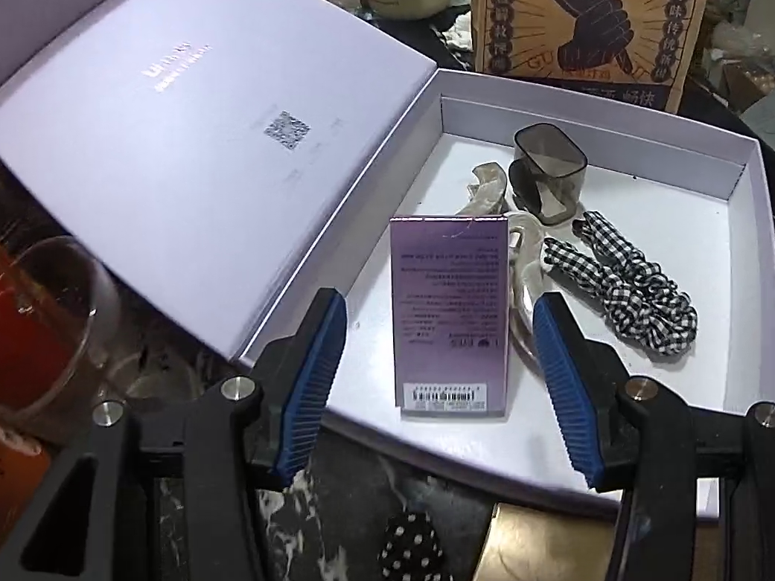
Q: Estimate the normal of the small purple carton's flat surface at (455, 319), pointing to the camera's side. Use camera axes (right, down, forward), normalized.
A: x=-0.19, y=0.24, z=-0.95
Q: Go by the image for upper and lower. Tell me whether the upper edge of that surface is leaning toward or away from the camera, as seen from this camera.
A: toward the camera
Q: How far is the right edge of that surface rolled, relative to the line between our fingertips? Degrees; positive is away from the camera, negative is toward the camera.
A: -6
